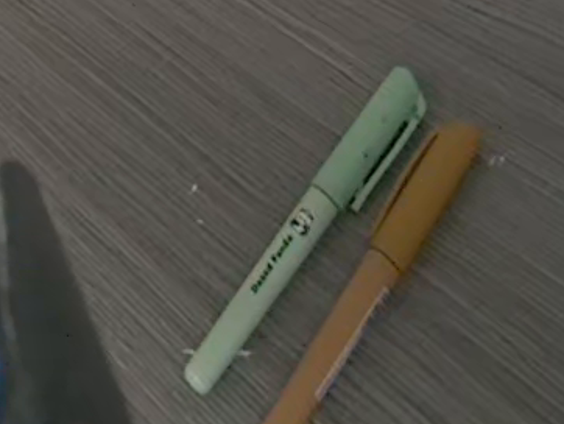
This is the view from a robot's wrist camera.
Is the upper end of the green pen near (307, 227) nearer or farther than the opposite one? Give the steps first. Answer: Ends: upper (421, 80); lower (188, 381)
Axis, lower to upper (right, down, forward): [0.66, -0.72, 0.22]
Result: farther
